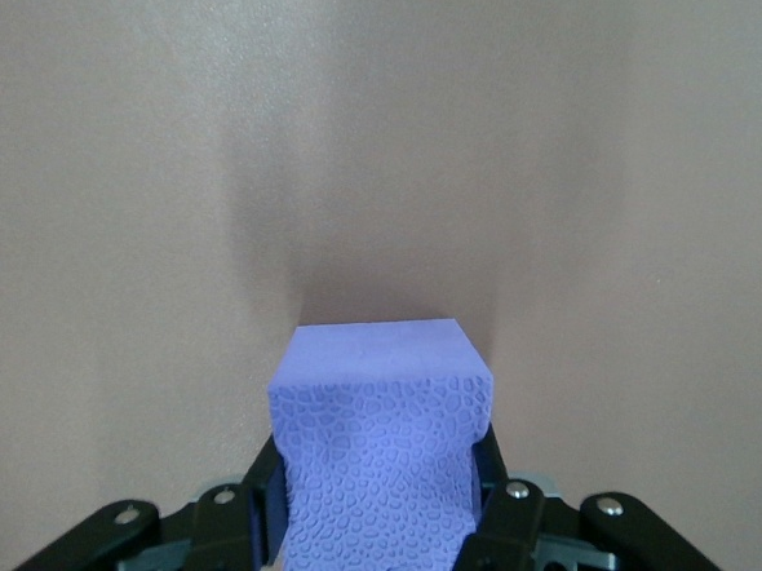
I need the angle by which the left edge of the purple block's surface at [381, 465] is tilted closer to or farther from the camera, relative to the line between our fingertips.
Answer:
Closer to the camera by 4 degrees.
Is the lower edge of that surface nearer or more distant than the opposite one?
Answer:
More distant.
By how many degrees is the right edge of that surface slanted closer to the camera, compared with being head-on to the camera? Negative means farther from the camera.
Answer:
-1
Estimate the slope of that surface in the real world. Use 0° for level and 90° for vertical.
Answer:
3 degrees.
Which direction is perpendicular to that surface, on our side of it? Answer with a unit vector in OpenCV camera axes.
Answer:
[0.01, 0.14, -0.99]
